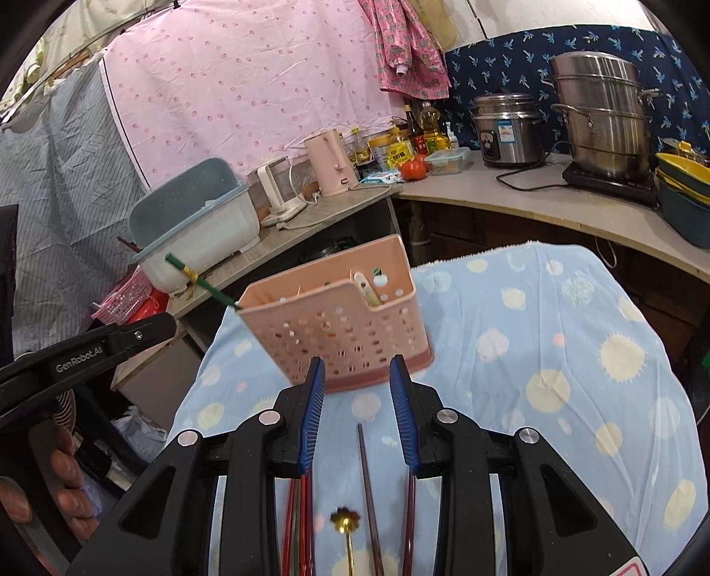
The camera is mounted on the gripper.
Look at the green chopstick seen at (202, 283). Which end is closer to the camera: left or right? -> the left end
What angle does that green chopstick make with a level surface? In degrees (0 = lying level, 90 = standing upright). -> 72°
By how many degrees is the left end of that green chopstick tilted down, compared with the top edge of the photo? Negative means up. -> -37
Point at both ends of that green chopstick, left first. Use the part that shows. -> (166, 255) and (240, 310)
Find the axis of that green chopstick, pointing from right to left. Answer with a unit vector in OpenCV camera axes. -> (-0.49, -0.54, -0.68)
